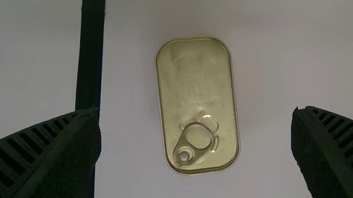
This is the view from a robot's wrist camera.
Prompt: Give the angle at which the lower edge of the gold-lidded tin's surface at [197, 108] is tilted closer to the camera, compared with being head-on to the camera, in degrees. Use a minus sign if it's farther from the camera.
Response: -3

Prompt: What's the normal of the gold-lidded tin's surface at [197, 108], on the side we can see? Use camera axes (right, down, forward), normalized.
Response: x=0.00, y=0.02, z=-1.00

